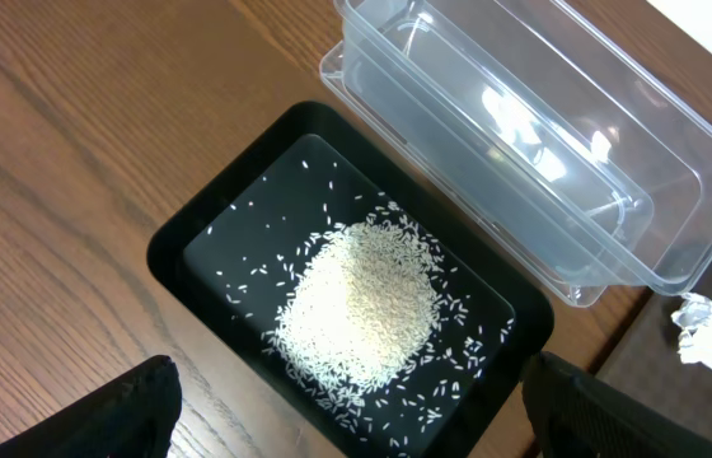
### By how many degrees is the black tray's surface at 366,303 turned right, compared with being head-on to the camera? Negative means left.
9

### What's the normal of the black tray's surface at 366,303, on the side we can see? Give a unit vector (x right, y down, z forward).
(0.14, -0.23, -0.96)

